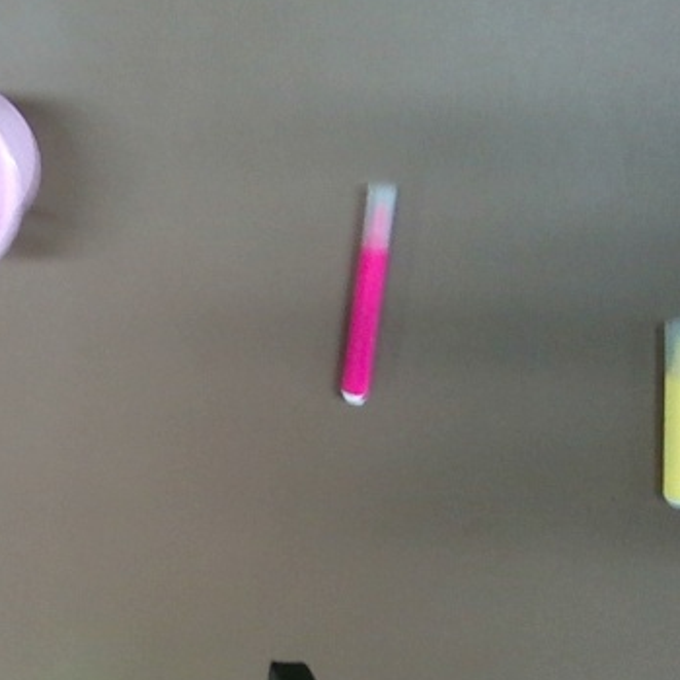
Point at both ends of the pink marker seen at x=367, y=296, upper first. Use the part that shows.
x=383, y=183 and x=352, y=404

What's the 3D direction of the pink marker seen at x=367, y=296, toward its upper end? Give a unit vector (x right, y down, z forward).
(0.10, -0.95, -0.28)

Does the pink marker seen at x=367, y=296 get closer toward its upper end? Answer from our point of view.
Yes.

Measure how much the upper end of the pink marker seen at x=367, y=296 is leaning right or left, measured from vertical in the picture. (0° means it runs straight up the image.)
8 degrees right.

